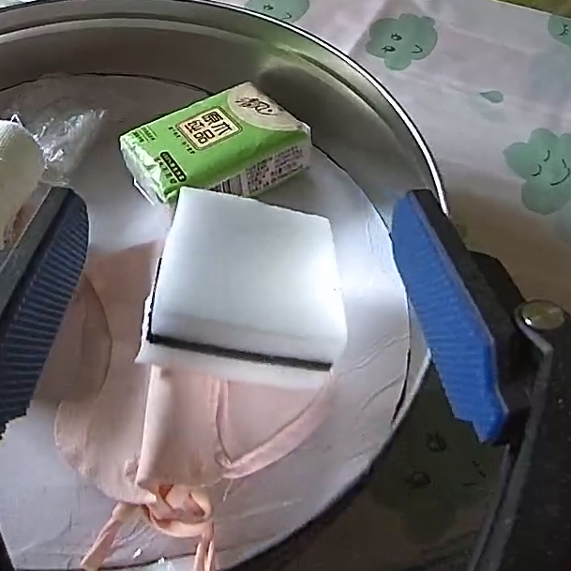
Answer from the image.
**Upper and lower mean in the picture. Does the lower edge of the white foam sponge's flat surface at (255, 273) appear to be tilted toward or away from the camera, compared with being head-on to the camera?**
Toward

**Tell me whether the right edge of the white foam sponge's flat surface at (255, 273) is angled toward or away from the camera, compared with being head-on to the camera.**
Away

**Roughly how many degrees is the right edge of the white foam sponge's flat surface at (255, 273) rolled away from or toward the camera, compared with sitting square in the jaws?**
13 degrees away

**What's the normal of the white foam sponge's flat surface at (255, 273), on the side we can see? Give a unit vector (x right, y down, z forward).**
x=0.29, y=-0.59, z=-0.75

